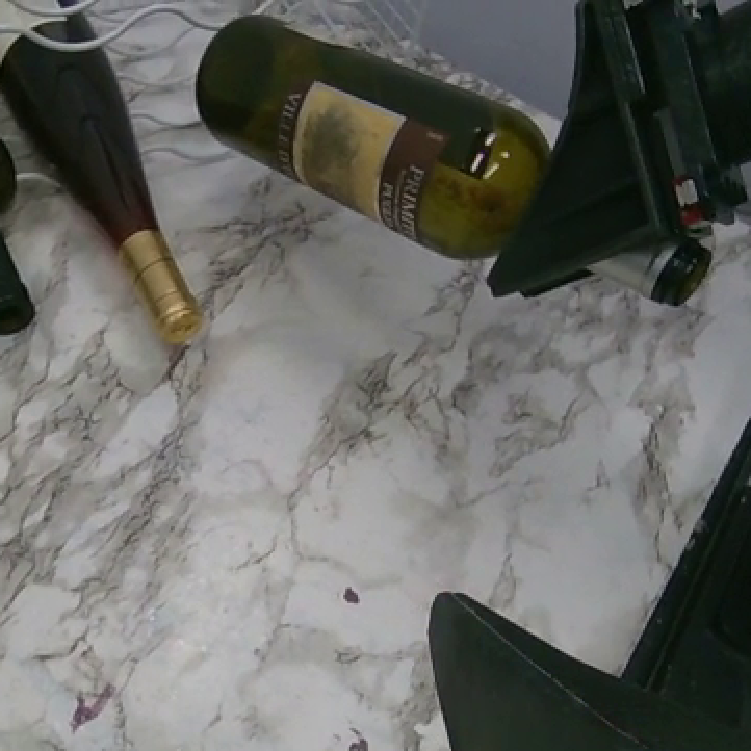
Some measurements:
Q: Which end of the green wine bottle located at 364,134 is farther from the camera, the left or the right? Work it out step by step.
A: Ends: right 524,211; left 202,58
Axis, left to right (right, down, forward): x=0.77, y=0.50, z=-0.39
Result: the left end
